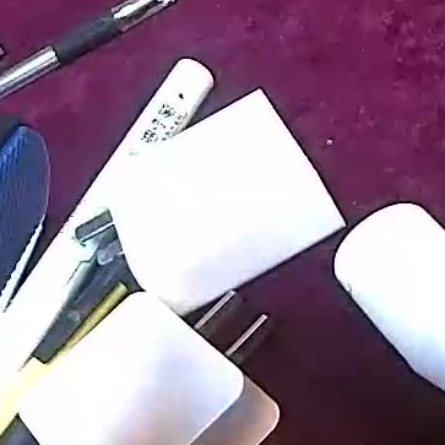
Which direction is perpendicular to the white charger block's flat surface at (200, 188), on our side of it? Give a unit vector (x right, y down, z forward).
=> [-0.39, -0.52, -0.76]
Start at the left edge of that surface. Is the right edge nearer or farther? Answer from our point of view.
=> Nearer
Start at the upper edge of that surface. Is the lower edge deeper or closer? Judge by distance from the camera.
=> Closer
